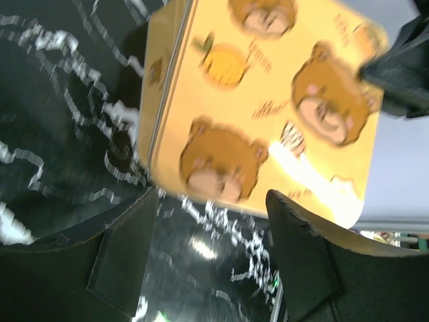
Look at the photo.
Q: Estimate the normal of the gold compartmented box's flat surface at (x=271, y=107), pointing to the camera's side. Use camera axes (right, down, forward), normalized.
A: x=0.33, y=0.00, z=-0.94
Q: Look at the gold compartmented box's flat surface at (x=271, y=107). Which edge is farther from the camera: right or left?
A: Right.
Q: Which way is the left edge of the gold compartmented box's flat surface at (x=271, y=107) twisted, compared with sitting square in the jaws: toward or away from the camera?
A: Toward.
